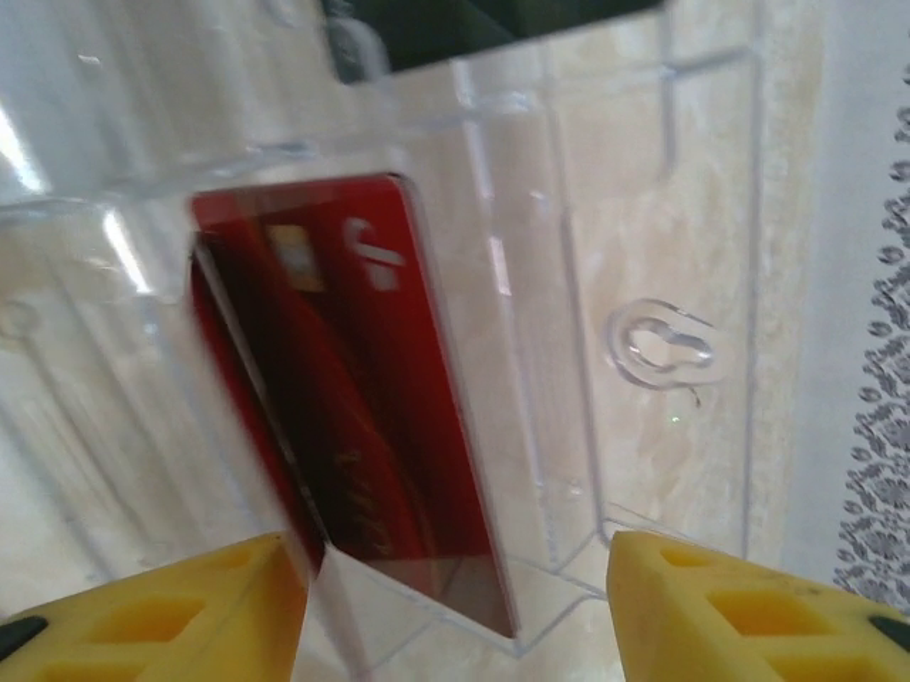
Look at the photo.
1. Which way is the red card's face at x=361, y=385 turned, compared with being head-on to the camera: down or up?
down
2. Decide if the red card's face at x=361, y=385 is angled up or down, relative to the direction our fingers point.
down
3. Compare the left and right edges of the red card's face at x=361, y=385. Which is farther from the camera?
the left edge
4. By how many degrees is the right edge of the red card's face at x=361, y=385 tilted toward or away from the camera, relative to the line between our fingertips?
32 deg toward the camera
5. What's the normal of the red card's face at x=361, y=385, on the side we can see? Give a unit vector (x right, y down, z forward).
x=-0.53, y=0.47, z=-0.71
